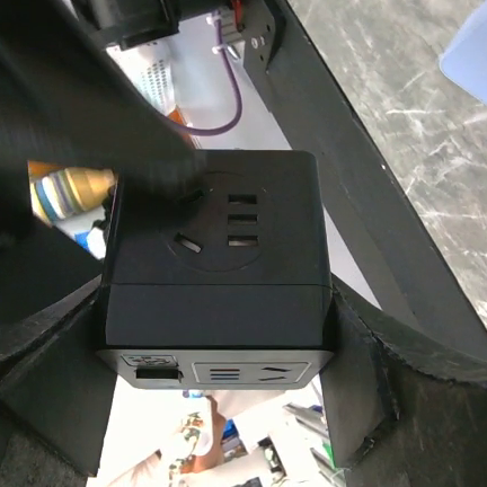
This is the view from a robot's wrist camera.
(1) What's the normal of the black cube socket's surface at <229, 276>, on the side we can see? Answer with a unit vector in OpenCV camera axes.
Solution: x=0.05, y=-0.43, z=-0.90
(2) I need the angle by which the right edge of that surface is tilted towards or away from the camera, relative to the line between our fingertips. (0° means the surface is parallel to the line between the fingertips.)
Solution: 2° away from the camera
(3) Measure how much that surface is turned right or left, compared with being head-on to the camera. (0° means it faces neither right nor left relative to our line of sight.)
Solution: 1° right
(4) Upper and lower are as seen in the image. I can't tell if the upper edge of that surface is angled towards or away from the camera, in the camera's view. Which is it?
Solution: away from the camera
